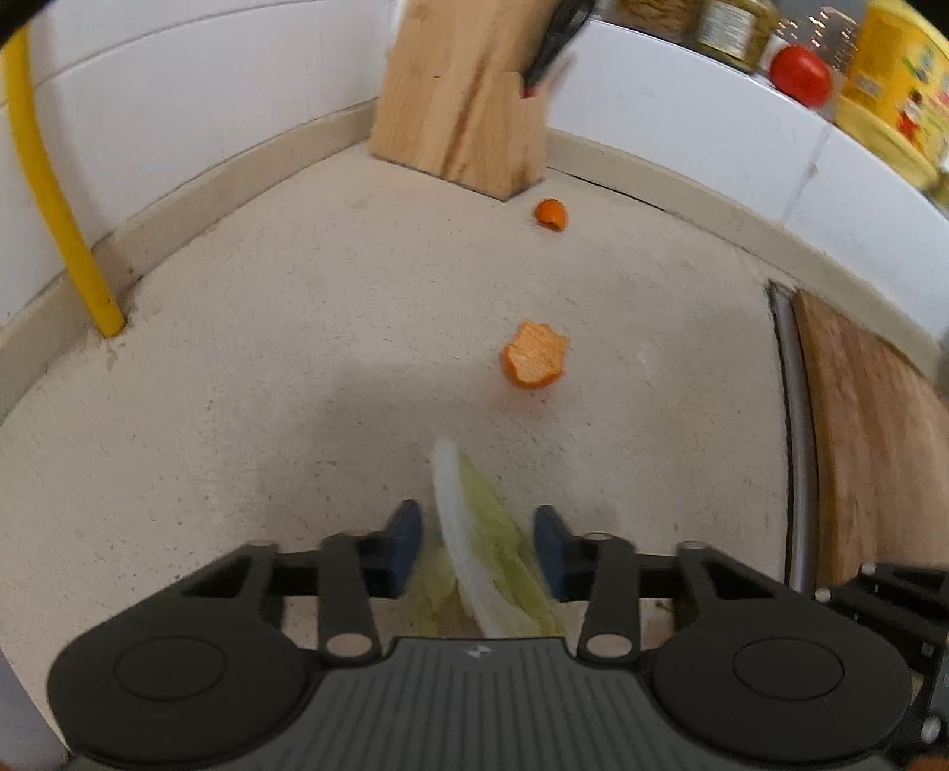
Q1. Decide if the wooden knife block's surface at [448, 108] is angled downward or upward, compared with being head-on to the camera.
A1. down

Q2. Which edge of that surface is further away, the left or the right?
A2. left

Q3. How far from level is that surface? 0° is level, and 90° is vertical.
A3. 90°

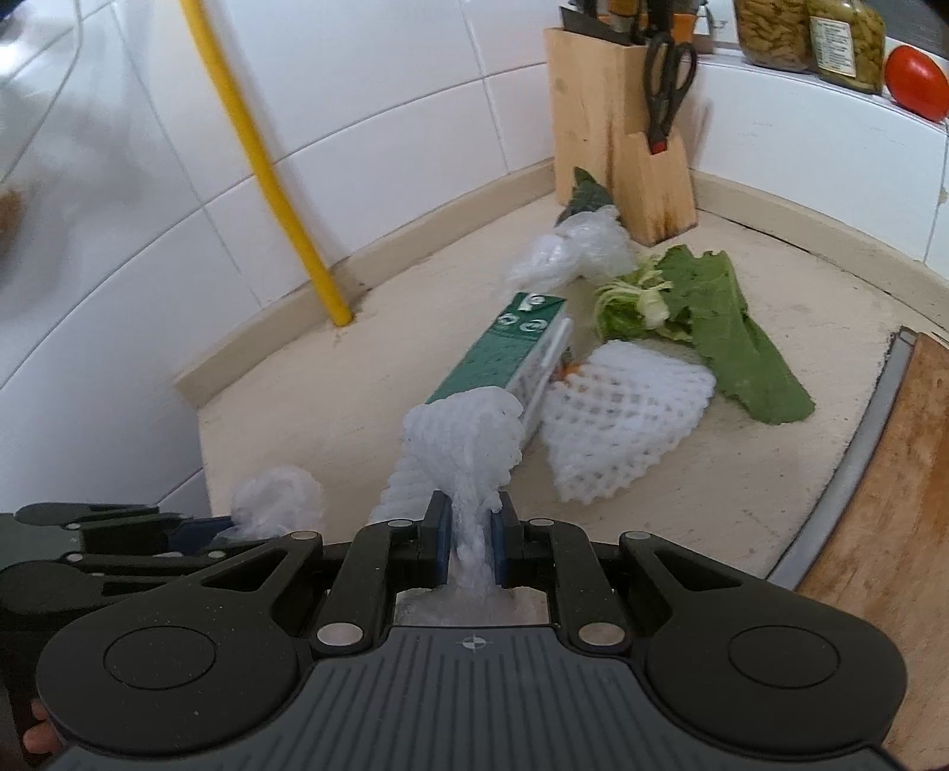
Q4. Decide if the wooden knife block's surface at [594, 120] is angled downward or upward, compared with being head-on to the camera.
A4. down

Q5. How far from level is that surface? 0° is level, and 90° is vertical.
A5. 90°

